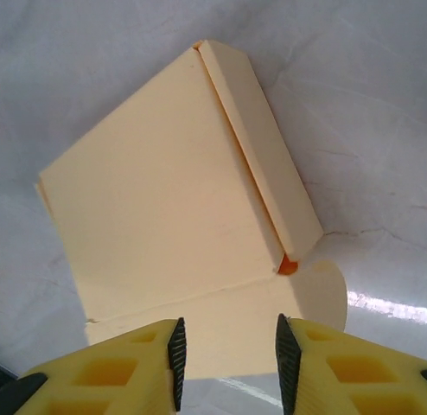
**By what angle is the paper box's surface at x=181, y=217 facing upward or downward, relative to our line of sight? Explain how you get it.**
Normal (right, down, forward): x=-0.55, y=0.13, z=-0.82
Result: Down by 11°

